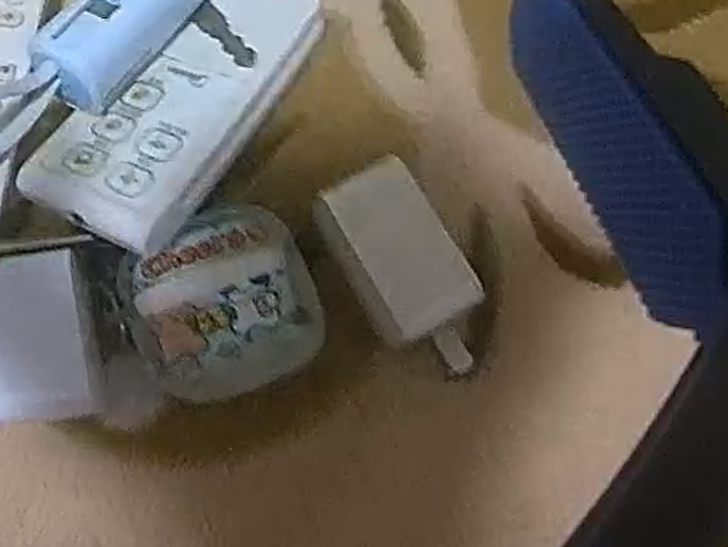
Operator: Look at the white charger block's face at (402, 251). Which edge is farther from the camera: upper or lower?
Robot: Upper
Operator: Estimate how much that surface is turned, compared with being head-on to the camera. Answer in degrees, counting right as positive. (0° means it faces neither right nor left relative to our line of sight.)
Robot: 10
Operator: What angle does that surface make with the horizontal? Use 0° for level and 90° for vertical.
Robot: 4 degrees
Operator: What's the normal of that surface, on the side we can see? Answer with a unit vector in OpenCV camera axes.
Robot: x=0.13, y=-0.15, z=-0.98
